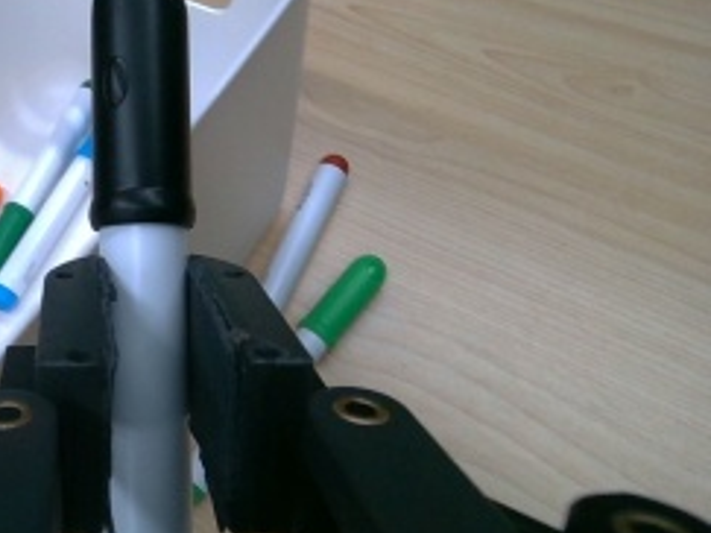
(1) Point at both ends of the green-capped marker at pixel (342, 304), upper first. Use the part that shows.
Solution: (380, 258) and (304, 349)
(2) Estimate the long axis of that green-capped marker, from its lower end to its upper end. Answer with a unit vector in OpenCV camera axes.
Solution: (0.55, -0.71, 0.43)
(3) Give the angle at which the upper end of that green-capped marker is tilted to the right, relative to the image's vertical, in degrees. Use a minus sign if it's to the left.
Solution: 40
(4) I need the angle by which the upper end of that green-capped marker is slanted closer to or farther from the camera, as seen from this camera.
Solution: farther from the camera by 23°
